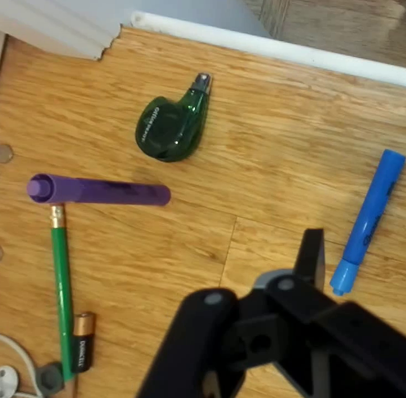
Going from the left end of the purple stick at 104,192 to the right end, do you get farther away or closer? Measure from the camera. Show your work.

Ends: right 170,196; left 26,187
Axis, left to right (right, down, forward): x=0.50, y=0.03, z=0.87
Result: farther away

